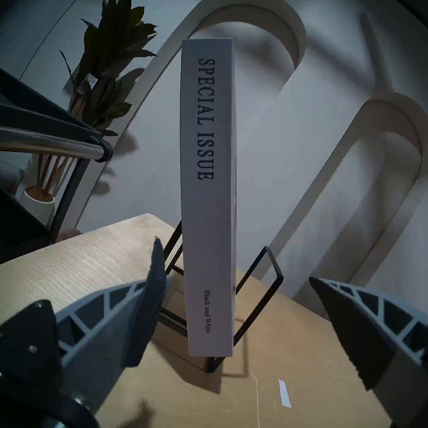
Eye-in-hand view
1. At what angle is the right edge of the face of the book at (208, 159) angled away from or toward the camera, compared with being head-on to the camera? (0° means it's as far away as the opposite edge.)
8° toward the camera
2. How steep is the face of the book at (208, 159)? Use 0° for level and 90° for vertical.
89°
